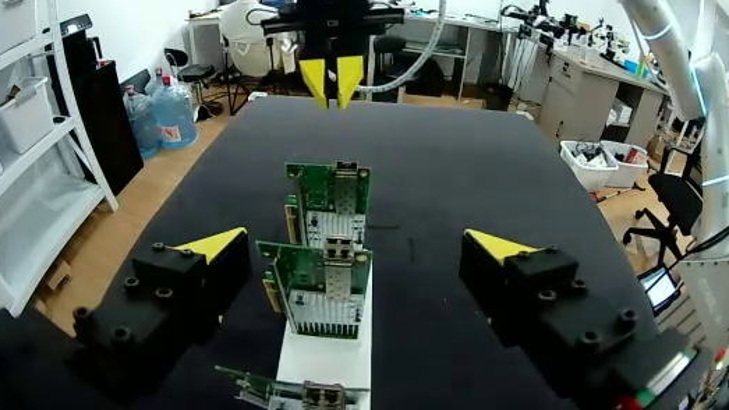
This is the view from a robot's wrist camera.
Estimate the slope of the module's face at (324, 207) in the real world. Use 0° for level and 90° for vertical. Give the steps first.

Normal (right, down, forward): [-0.02, 0.59, -0.81]
Up: [0.06, -0.71, -0.70]
Result: 82°

